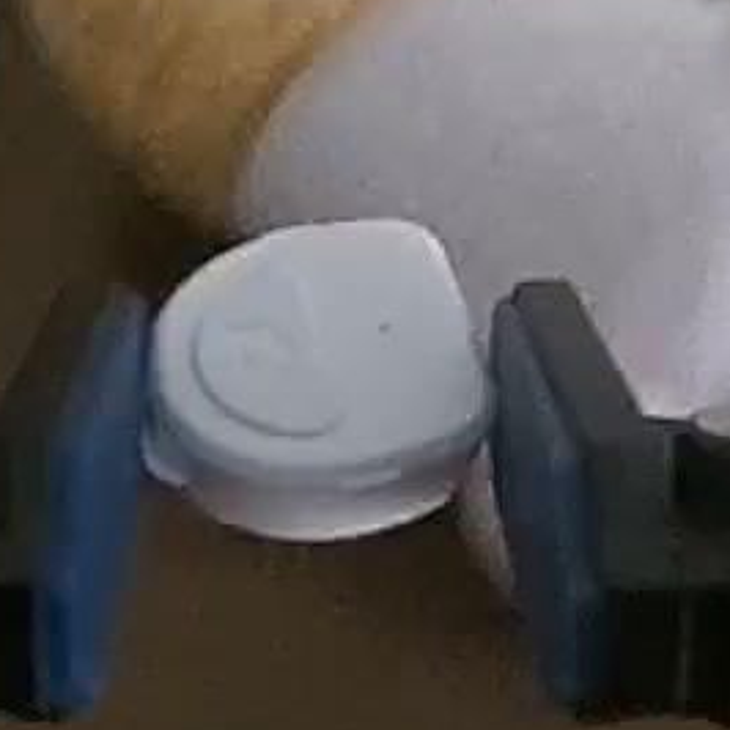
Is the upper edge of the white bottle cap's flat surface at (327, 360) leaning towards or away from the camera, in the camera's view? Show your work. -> Normal (right, down, forward): [0.07, -0.68, -0.73]
Result: away from the camera
